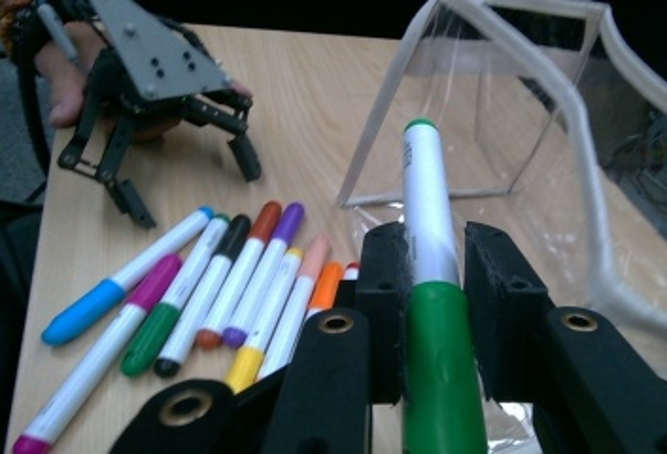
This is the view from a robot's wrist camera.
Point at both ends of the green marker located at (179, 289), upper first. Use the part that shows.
(224, 214) and (128, 376)
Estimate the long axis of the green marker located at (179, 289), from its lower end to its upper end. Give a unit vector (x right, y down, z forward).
(0.24, -0.72, 0.65)
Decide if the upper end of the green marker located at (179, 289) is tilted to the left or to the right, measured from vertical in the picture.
Right.
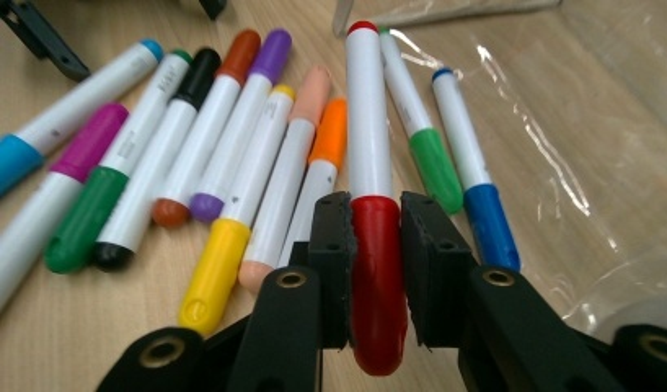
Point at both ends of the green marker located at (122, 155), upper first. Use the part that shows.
(183, 50) and (55, 272)
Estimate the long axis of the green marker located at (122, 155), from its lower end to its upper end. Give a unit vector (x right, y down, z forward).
(0.16, -0.85, 0.50)
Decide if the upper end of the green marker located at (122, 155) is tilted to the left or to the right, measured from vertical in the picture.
Right.
